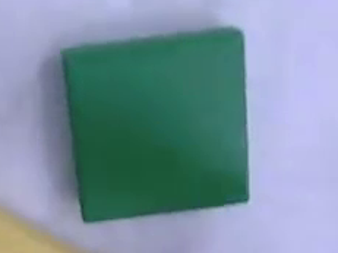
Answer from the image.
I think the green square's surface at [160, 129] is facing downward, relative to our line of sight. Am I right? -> Yes
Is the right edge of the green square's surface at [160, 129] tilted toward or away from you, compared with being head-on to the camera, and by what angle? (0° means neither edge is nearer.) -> Away from me by 10 degrees
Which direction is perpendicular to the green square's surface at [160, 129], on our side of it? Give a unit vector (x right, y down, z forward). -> x=0.18, y=0.28, z=-0.94
